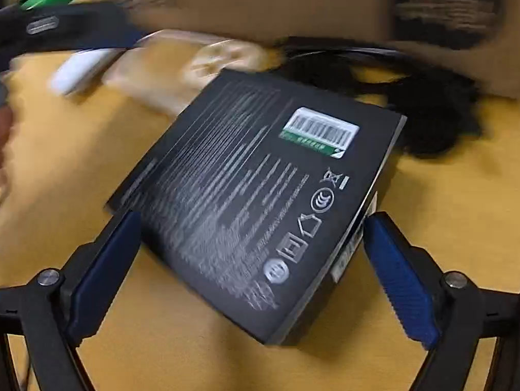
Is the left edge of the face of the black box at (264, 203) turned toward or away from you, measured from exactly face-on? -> away
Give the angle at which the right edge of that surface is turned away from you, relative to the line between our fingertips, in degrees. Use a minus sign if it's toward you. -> -19
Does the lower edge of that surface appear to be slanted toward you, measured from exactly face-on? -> yes
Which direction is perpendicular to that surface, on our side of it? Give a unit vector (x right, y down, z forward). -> x=-0.29, y=-0.42, z=-0.86
